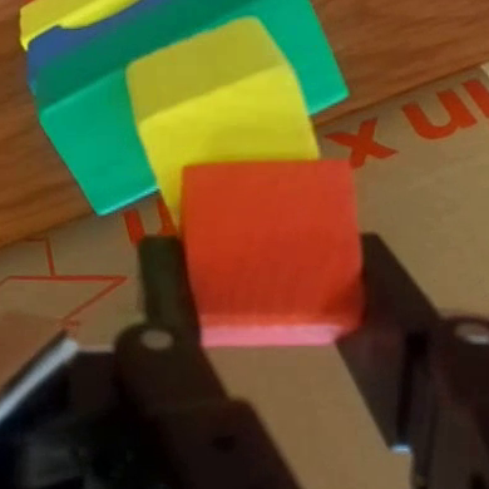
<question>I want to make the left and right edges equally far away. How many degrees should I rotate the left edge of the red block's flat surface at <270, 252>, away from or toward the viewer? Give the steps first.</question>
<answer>Normal (right, down, forward): [0.05, -0.34, -0.94]
Result: turn it away from the viewer by 5°</answer>
